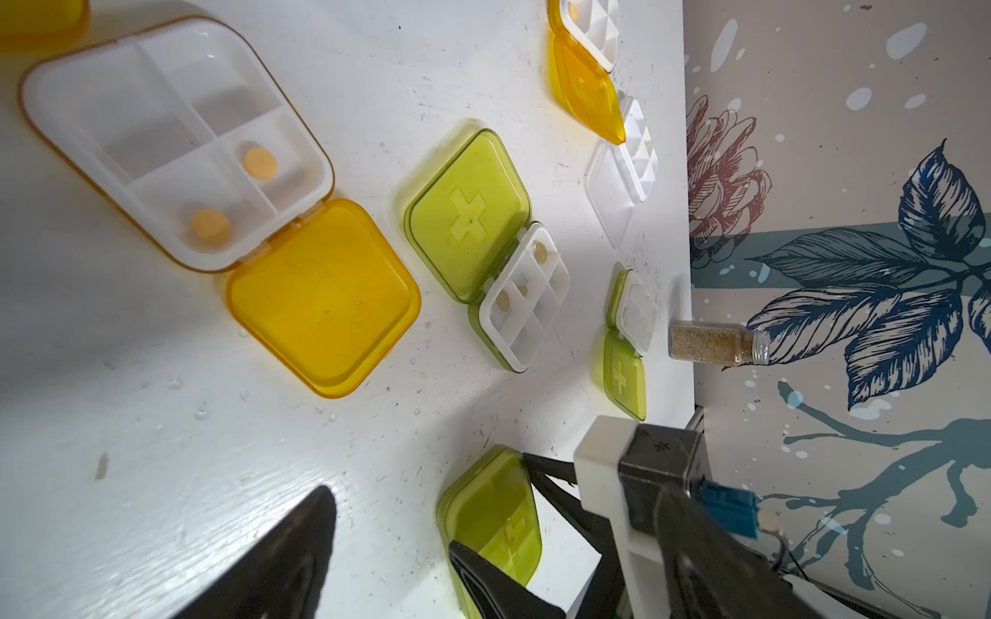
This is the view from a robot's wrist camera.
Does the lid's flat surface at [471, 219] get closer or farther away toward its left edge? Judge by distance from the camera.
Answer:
closer
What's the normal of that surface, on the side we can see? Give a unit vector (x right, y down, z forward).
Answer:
(0.72, 0.05, -0.69)
